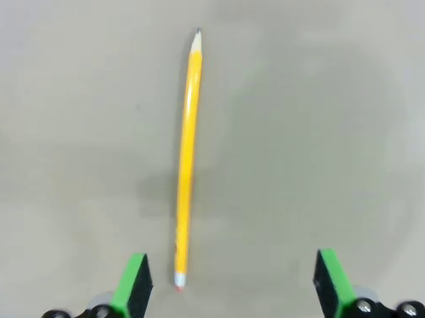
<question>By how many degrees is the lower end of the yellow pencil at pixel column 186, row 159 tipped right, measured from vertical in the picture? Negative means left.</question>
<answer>-4</answer>
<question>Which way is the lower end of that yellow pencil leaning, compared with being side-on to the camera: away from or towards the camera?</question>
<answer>away</answer>
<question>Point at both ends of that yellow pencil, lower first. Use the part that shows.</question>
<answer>column 180, row 290 and column 198, row 29</answer>
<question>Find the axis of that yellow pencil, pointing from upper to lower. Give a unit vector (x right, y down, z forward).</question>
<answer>[-0.09, 0.95, 0.31]</answer>
